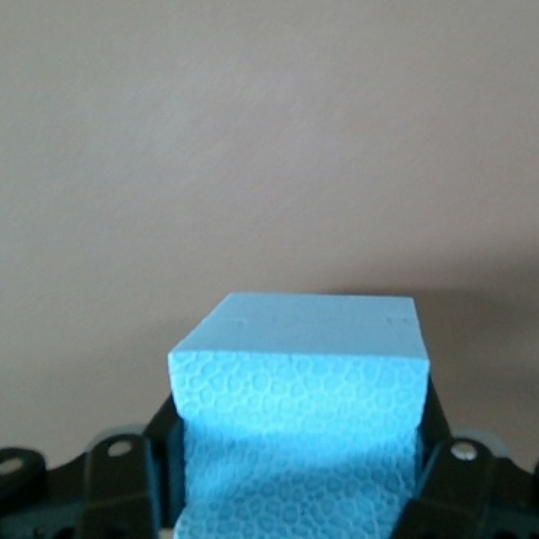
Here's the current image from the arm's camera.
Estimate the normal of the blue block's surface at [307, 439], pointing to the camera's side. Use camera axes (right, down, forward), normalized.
x=-0.16, y=0.16, z=-0.97
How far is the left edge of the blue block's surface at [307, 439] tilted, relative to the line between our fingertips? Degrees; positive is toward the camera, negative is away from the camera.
-2
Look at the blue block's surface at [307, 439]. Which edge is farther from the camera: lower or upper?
lower
